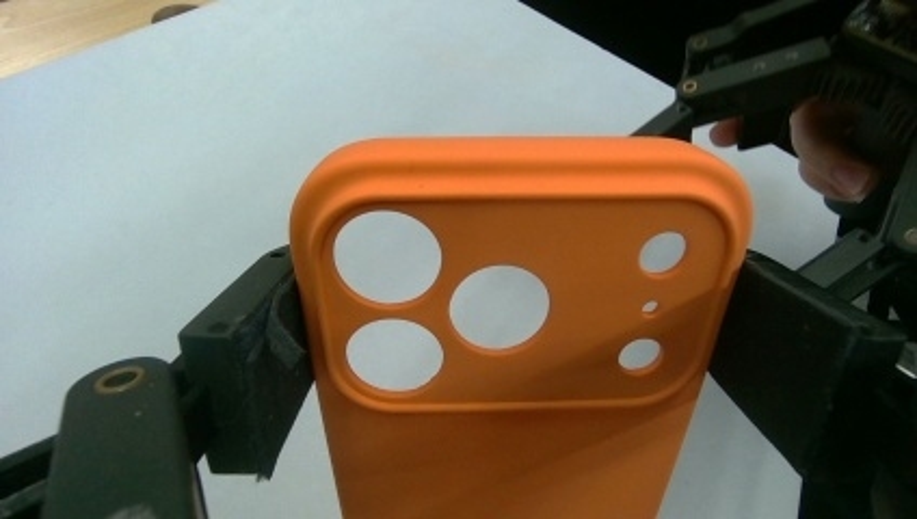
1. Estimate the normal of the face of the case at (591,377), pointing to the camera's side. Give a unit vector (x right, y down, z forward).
[0.04, 0.45, -0.89]
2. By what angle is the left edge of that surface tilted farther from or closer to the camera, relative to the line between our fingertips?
2 degrees closer.
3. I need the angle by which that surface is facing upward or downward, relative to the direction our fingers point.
9 degrees down.
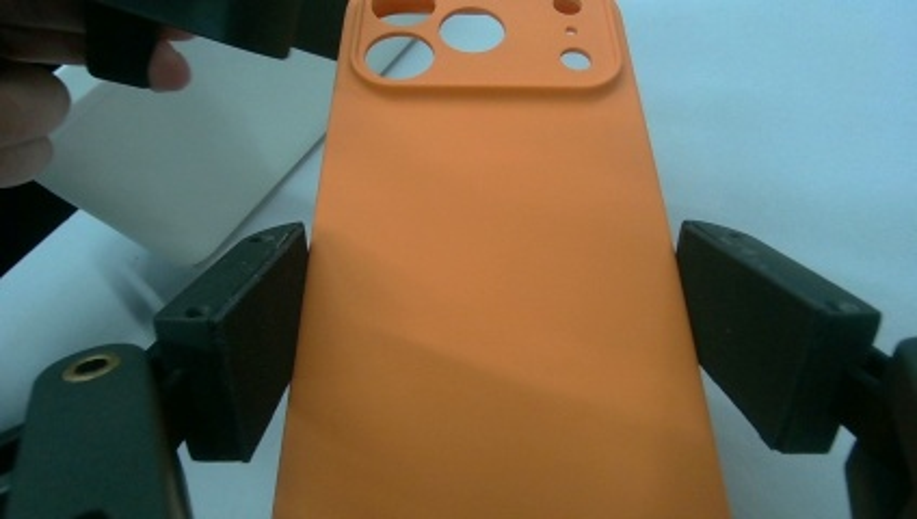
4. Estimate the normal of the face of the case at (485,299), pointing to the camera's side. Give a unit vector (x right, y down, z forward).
[-0.01, -0.35, -0.93]
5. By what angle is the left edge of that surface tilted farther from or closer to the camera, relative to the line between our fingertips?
1 degree farther.
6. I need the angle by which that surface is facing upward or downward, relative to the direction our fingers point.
39 degrees up.
